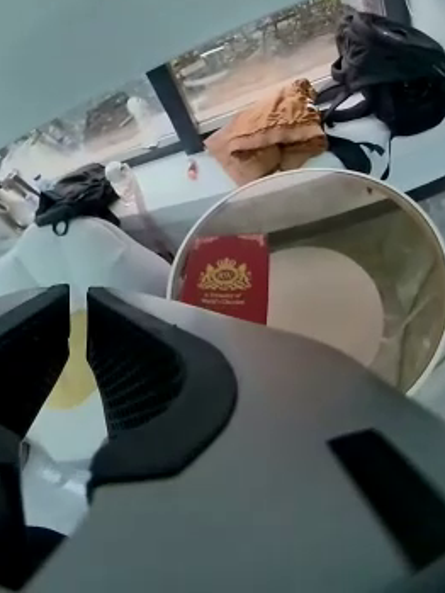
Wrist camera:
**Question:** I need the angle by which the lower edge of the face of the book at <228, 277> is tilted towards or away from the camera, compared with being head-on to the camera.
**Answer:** Towards the camera by 27°

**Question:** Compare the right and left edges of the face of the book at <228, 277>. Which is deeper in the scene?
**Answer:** The left edge

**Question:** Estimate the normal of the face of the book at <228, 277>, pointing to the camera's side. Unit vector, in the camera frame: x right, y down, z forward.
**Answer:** x=-0.21, y=-0.39, z=-0.90

